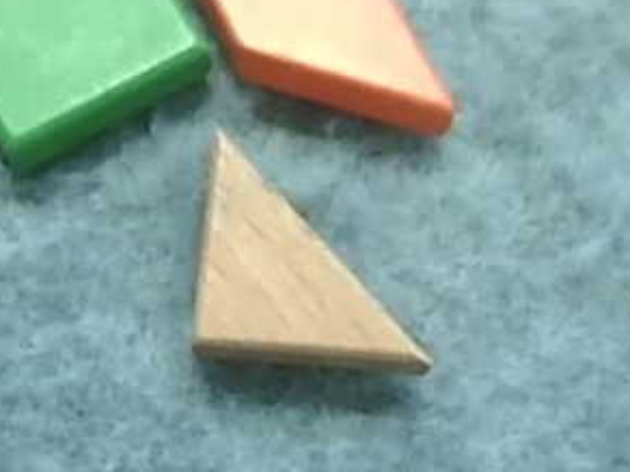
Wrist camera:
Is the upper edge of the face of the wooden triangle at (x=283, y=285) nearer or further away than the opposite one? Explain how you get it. Normal (right, down, forward): x=0.09, y=-0.41, z=-0.91
Result: Further away.
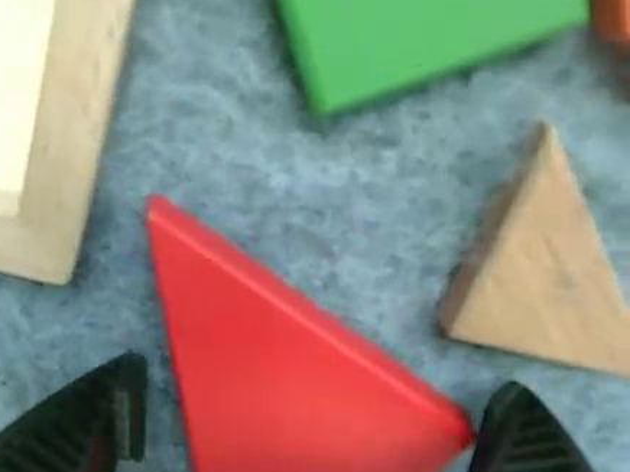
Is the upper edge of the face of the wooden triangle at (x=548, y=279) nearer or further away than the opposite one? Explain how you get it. Normal (right, down, forward): x=0.14, y=0.38, z=-0.91
Result: Nearer.
